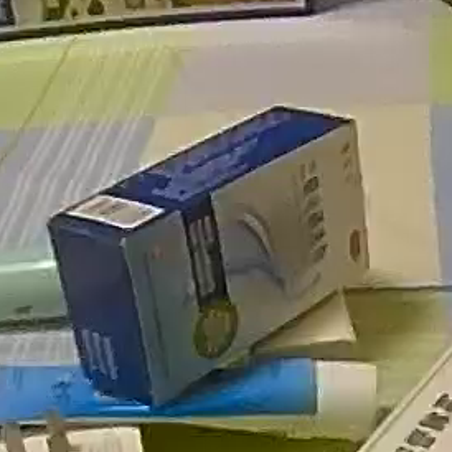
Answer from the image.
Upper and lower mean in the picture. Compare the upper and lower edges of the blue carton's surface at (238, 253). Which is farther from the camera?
lower
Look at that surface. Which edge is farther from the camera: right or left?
right
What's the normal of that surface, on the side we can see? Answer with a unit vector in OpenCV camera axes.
[0.71, 0.19, -0.68]
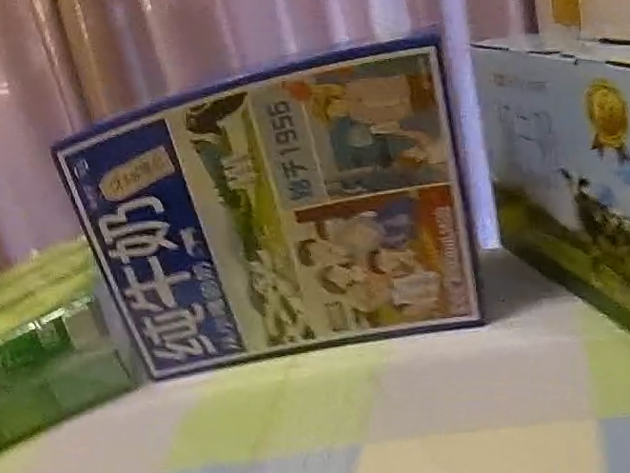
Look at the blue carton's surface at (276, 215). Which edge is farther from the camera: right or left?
left
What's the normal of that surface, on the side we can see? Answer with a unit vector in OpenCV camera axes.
[-0.15, 0.38, -0.91]
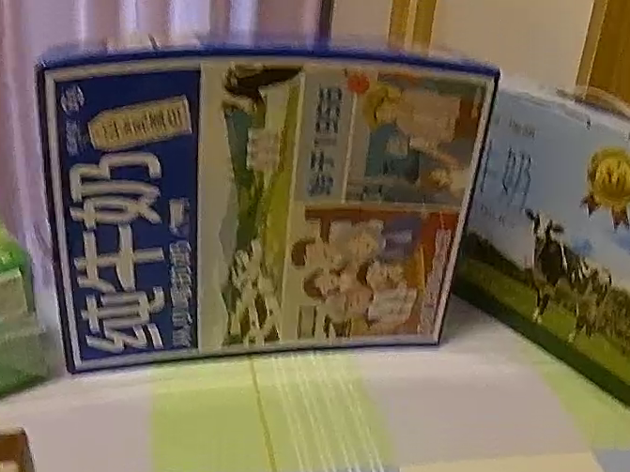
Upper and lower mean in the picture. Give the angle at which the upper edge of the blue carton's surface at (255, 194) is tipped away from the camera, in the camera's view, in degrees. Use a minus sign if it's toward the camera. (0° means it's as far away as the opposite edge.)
-20
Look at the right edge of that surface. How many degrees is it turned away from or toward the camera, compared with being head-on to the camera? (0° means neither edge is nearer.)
away by 11°
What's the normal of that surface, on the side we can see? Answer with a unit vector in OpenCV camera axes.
[0.24, 0.40, -0.88]
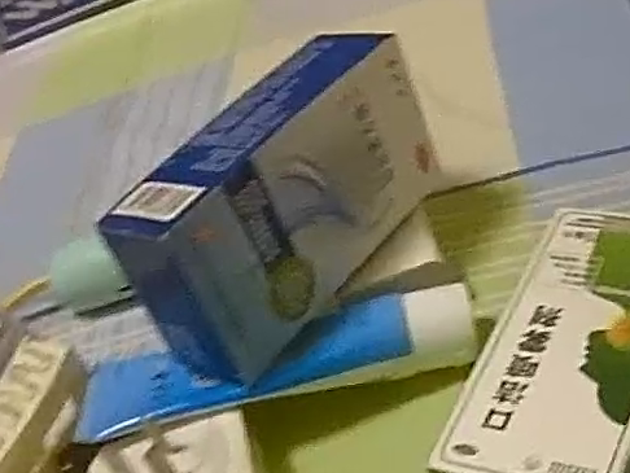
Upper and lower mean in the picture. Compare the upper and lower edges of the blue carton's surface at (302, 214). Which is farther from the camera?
lower
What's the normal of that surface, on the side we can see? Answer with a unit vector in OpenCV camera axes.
[0.70, 0.13, -0.71]
